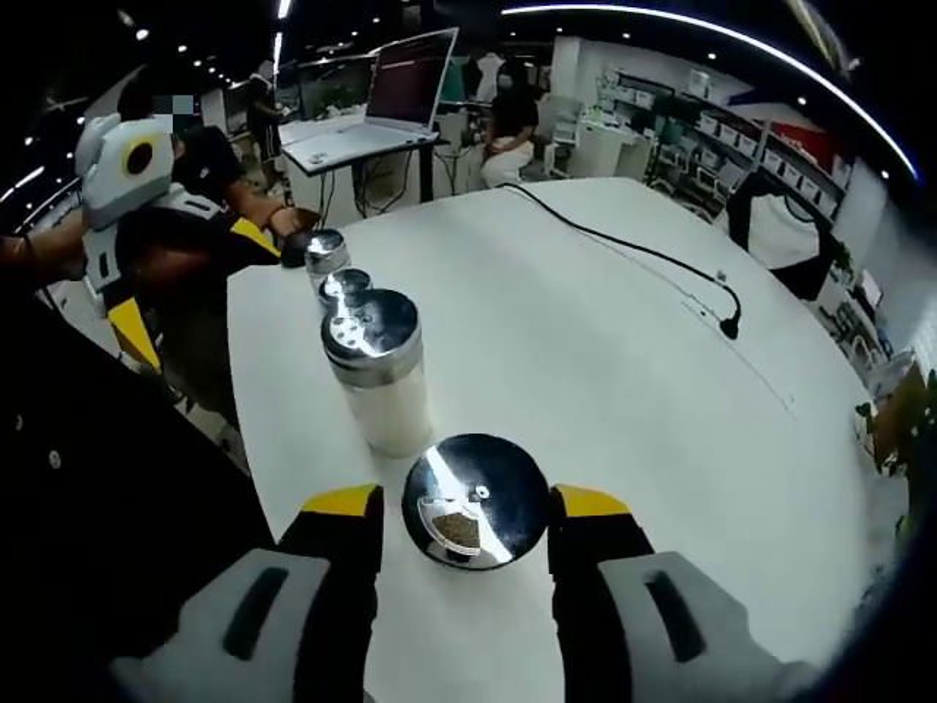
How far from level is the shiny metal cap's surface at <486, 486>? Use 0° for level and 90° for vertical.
14 deg.

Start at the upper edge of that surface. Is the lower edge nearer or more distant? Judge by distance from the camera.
Nearer.

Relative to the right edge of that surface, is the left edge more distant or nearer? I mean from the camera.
Nearer.

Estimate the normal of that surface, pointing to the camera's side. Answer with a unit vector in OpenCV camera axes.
(0.10, -0.81, -0.58)

